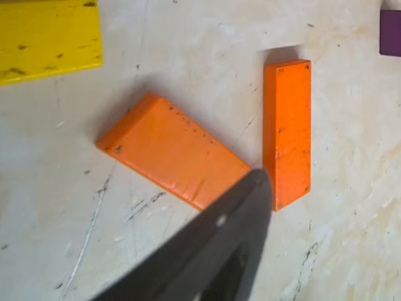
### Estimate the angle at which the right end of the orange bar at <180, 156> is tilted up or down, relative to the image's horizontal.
Down by 37°.

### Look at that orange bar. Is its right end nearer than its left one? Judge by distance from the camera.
No.

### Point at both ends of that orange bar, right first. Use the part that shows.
<231, 195> and <125, 115>

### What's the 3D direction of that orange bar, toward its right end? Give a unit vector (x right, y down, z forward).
(0.64, 0.56, 0.53)

